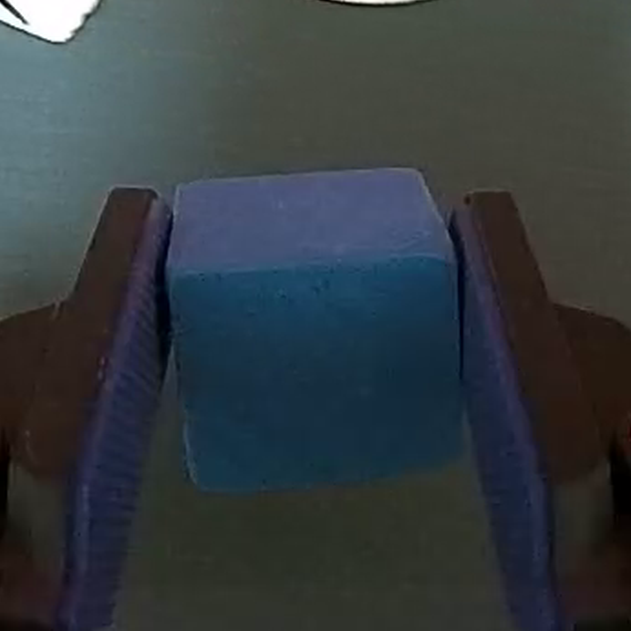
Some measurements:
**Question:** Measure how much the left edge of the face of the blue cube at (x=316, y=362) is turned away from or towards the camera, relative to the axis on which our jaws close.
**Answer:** Towards the camera by 4 deg

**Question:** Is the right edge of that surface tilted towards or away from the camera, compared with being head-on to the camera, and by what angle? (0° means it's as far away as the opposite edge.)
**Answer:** Away from the camera by 5 deg

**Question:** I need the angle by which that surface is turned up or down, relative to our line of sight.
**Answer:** Down by 29 deg

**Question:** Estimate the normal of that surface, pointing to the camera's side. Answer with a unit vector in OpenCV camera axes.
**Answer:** [0.08, 0.44, -0.89]

